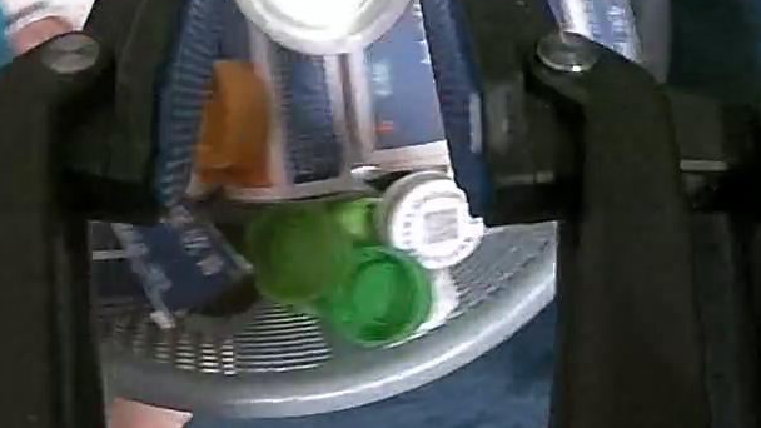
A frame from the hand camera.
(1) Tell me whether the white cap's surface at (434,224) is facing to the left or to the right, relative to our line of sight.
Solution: right
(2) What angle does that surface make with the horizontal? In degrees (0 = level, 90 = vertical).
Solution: 15 deg
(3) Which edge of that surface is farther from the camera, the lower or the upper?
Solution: lower
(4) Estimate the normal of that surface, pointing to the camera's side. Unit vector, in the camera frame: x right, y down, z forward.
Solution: x=0.29, y=0.35, z=-0.89
